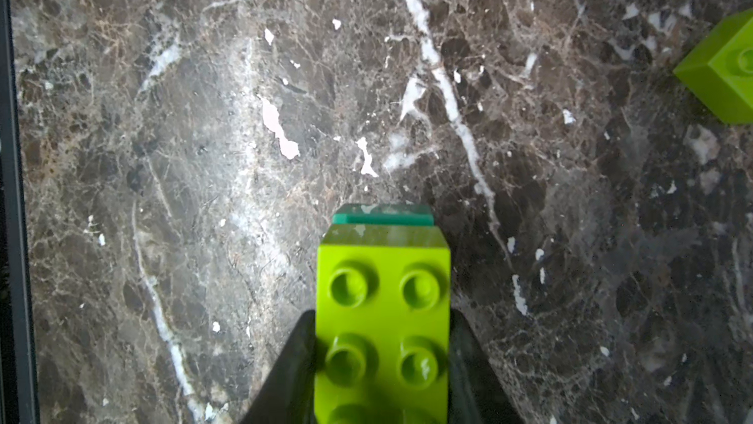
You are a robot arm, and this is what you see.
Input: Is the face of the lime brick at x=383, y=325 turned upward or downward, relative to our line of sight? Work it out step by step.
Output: Normal (right, down, forward): [-0.04, 0.11, -0.99]
Result: Downward
